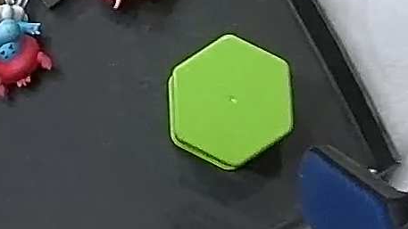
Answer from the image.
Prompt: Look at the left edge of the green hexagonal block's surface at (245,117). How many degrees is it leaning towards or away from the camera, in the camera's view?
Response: 5 deg towards the camera

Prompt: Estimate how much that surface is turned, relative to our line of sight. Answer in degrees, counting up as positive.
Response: 4

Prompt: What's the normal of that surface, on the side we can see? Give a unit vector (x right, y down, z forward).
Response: [0.03, -0.07, -1.00]

